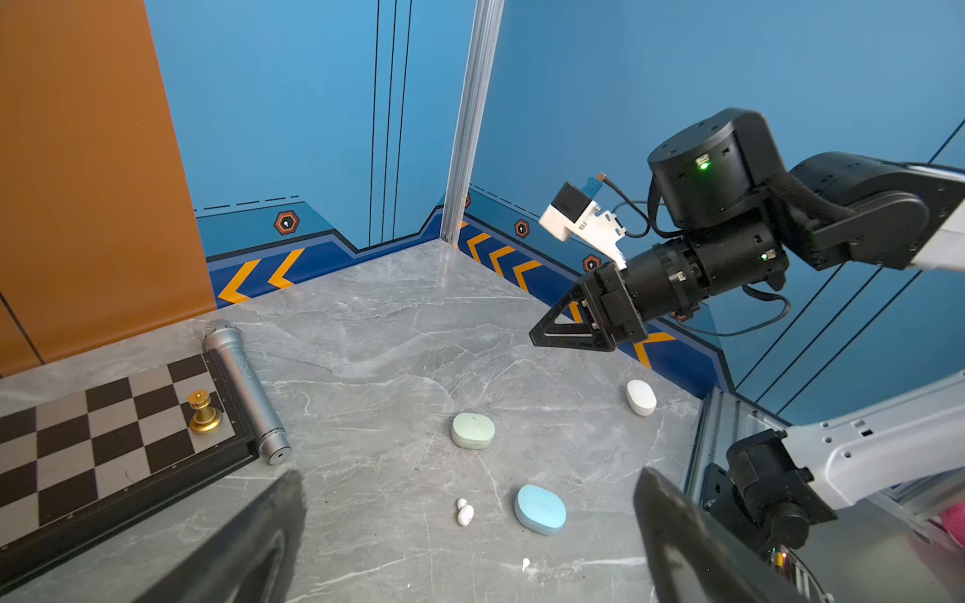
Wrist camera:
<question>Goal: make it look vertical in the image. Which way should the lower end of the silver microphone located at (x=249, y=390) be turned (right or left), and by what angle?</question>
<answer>Turn it left by 27 deg.</answer>
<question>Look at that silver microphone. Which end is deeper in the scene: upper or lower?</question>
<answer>The upper end.</answer>
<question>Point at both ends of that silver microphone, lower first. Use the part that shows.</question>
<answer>(x=284, y=459) and (x=213, y=320)</answer>
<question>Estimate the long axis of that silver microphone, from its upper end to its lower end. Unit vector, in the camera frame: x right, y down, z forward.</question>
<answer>(0.70, 0.57, -0.43)</answer>
